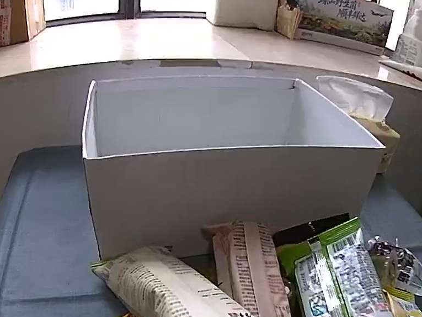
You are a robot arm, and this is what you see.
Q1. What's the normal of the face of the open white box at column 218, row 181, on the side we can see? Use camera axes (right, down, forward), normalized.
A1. x=0.26, y=0.50, z=-0.83

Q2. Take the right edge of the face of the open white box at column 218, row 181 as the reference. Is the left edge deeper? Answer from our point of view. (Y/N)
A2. N

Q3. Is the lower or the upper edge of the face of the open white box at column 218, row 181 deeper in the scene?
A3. lower

